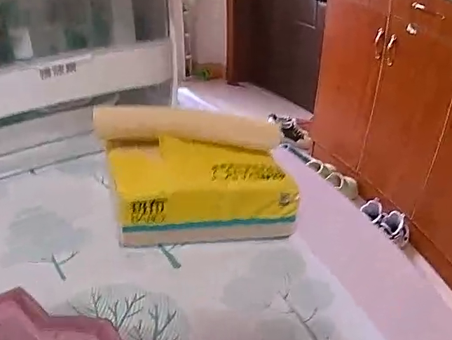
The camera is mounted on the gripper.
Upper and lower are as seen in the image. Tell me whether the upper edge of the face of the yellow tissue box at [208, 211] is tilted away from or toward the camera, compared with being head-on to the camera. Toward the camera
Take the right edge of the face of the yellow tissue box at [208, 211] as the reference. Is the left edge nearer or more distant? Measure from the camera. Nearer
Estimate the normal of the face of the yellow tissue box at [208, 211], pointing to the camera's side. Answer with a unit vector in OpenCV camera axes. (0.30, 0.47, -0.83)
